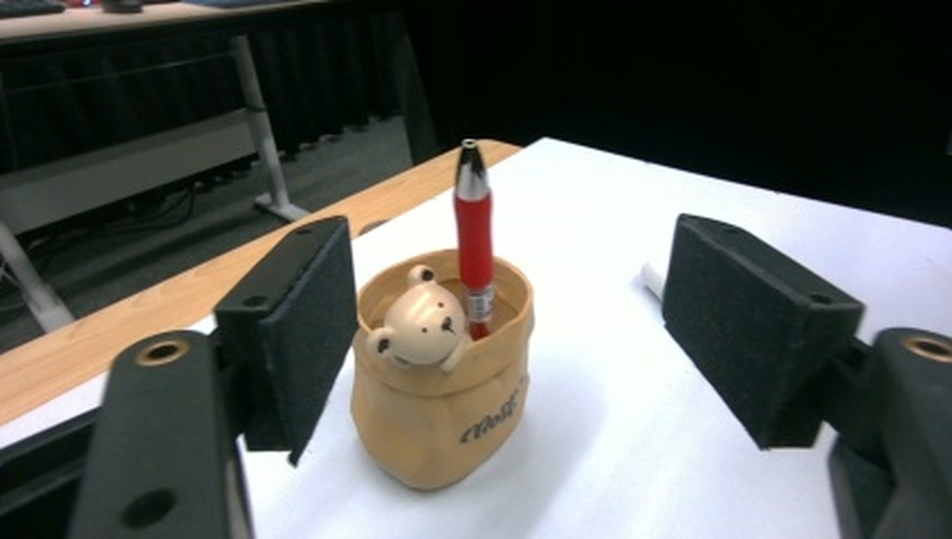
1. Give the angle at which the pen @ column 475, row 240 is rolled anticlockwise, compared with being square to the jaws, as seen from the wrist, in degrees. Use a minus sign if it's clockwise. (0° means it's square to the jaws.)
4
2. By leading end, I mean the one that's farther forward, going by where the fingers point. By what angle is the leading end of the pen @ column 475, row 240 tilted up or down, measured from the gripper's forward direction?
62 degrees down
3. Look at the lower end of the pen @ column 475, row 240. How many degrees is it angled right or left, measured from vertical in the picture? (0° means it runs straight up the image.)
4 degrees right
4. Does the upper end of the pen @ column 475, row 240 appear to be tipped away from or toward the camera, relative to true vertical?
toward the camera
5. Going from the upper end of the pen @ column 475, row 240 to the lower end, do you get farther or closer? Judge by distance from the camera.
farther
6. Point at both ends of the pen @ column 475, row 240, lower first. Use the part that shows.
column 482, row 337 and column 468, row 140
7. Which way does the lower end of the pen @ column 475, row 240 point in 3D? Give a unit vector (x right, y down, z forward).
(0.05, 0.70, 0.71)
